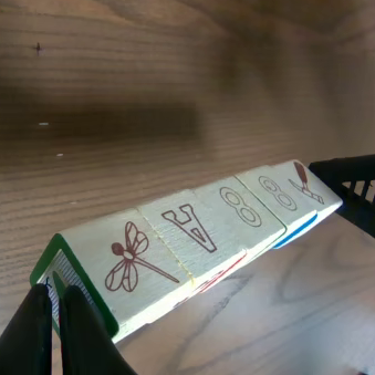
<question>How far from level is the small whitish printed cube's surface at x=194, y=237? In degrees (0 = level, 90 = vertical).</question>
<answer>46°</answer>
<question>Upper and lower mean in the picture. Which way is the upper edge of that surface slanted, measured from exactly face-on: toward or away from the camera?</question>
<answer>Away</answer>
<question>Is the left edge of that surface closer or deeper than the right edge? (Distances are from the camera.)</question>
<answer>Closer</answer>
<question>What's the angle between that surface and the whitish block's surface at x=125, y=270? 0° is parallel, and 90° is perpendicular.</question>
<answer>1°</answer>
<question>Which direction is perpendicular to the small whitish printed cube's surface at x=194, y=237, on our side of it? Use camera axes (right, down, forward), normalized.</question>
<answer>x=0.54, y=-0.61, z=-0.58</answer>
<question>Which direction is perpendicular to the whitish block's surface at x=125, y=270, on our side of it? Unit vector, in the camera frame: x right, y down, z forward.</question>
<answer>x=0.53, y=-0.62, z=-0.58</answer>
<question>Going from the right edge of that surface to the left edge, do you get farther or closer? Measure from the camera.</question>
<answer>Closer</answer>
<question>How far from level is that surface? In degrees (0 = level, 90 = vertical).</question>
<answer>46°</answer>
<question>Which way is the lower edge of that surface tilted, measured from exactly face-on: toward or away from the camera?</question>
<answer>Toward</answer>
